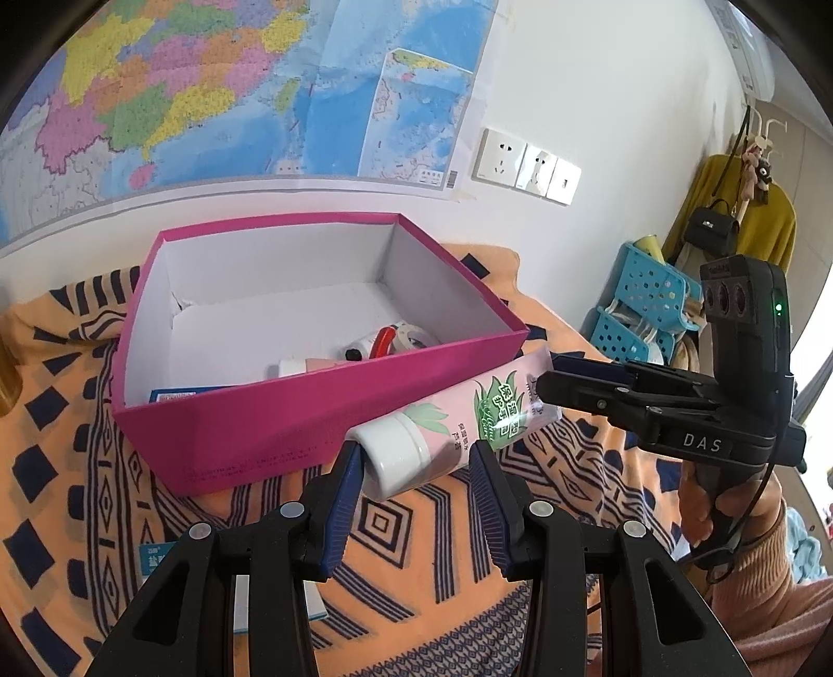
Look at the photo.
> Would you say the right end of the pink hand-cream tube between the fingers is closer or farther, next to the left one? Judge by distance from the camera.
farther
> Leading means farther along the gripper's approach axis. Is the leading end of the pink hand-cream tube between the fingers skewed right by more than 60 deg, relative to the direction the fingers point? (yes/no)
no
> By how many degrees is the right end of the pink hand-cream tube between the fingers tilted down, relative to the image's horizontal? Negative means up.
-26
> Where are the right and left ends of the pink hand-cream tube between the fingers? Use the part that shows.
(559,370) and (354,472)
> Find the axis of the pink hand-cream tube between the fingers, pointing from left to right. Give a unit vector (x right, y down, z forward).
[0.77, -0.18, 0.61]
